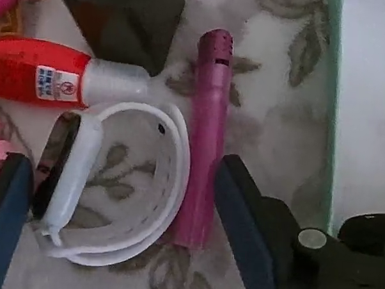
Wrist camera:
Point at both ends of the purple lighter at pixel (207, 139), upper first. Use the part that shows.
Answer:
(216, 28) and (192, 249)
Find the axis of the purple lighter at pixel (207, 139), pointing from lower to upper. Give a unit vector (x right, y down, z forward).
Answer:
(0.11, -0.98, 0.16)
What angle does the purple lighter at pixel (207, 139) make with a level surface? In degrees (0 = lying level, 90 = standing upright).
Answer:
2 deg
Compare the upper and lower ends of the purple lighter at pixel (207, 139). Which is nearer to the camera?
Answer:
the lower end
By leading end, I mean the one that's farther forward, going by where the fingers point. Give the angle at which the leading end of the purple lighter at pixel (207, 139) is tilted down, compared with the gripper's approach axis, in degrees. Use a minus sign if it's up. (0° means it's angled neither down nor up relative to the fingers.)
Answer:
-55
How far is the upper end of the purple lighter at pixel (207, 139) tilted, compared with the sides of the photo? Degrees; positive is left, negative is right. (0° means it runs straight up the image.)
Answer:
-6
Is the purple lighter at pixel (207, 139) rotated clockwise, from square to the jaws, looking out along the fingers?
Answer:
yes
